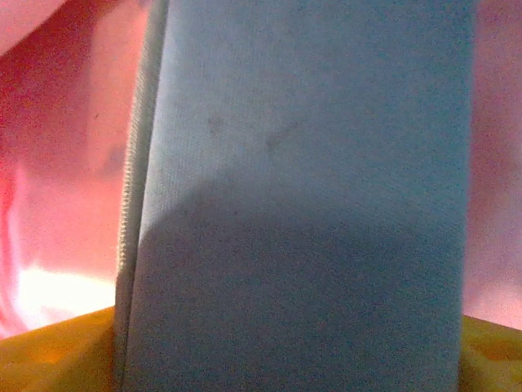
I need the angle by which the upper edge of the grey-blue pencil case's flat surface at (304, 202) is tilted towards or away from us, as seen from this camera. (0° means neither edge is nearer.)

away from us by 2 deg

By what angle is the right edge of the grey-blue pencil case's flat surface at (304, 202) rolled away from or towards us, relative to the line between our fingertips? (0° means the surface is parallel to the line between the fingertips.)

towards us by 3 deg

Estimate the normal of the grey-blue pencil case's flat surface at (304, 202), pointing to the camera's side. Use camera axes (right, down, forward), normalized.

[-0.07, -0.06, -1.00]

